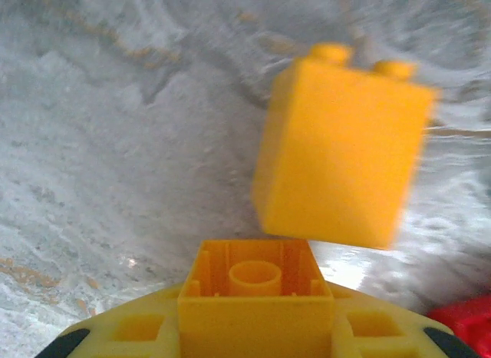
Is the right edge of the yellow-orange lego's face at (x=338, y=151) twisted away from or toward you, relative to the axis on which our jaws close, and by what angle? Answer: 4 degrees away from me
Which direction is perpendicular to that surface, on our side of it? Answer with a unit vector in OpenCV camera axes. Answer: [0.05, 0.20, -0.98]
